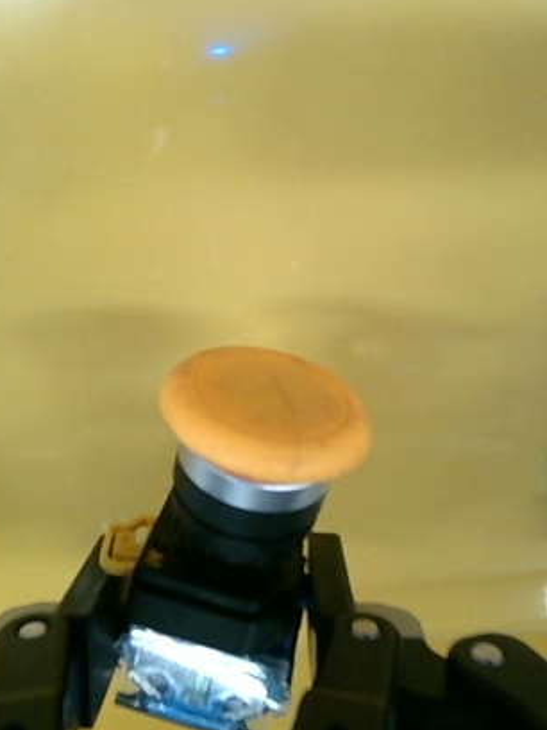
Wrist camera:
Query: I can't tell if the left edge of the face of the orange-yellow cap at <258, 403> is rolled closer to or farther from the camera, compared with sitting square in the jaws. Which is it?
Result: closer
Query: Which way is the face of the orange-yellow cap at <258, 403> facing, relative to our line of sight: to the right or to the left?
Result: right
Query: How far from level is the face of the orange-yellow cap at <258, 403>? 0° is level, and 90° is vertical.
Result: 81°
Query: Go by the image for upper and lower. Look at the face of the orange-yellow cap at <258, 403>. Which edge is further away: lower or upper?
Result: upper
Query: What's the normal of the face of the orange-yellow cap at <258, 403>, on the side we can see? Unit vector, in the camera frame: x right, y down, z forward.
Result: x=0.16, y=-0.81, z=-0.57
